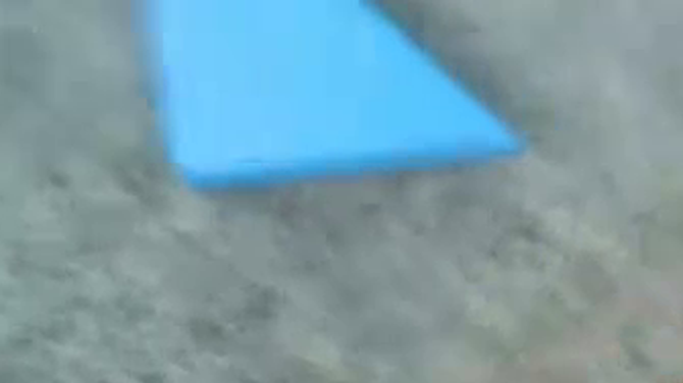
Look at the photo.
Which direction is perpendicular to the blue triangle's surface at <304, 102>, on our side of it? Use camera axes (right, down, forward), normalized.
(-0.03, 0.12, -0.99)
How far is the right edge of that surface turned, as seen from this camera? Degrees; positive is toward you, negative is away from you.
4
